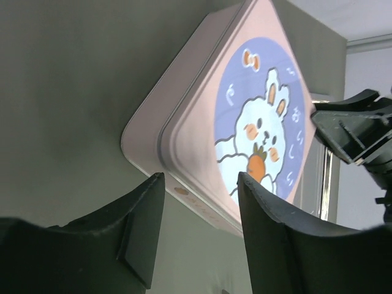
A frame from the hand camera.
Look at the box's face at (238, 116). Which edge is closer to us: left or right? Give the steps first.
Normal (right, down, forward): [0.68, 0.05, -0.73]
Result: left

